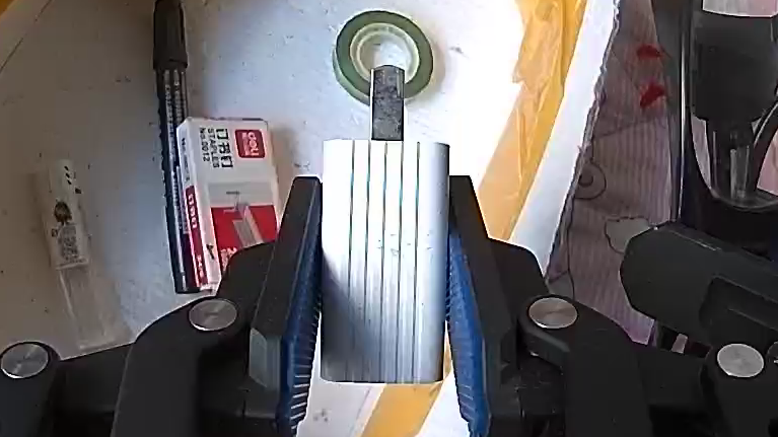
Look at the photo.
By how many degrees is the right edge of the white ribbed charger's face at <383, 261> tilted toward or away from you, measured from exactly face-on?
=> 1 degree toward.
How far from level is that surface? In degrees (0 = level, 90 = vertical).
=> 23 degrees.
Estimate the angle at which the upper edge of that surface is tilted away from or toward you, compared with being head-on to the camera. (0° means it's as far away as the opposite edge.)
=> 11 degrees toward.
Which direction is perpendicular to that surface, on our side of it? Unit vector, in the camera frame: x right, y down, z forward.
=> x=-0.01, y=0.13, z=-0.99
